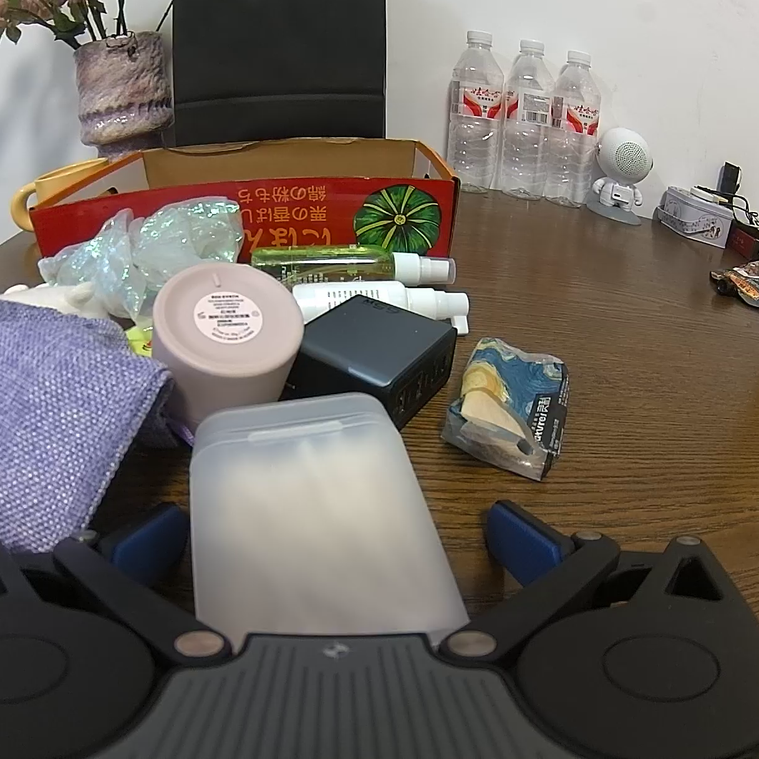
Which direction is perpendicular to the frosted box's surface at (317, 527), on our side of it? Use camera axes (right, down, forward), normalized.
(0.01, -0.76, -0.65)
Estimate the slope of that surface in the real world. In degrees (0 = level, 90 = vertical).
5°.
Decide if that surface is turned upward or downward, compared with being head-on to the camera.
Upward.
